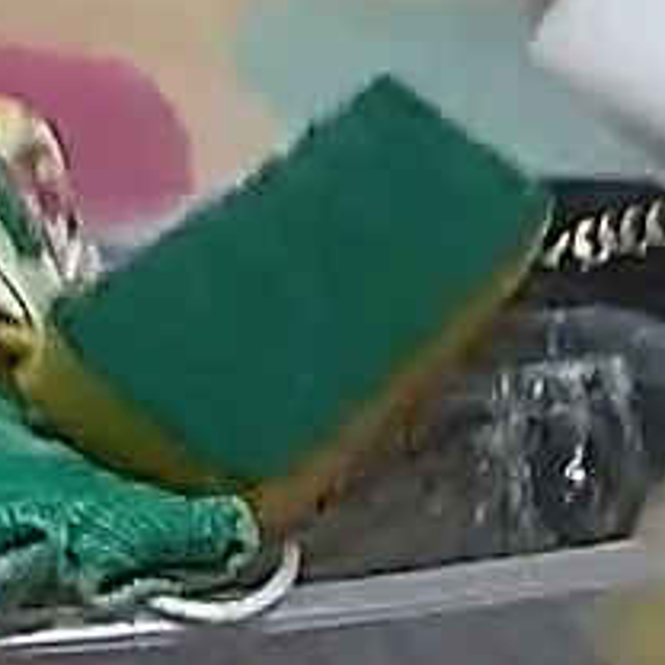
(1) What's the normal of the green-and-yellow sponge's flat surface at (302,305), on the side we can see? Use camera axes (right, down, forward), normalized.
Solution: x=0.21, y=-0.34, z=-0.92
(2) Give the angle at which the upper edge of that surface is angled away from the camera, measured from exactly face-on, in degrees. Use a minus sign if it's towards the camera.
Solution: 21
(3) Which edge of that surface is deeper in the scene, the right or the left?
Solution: Right.
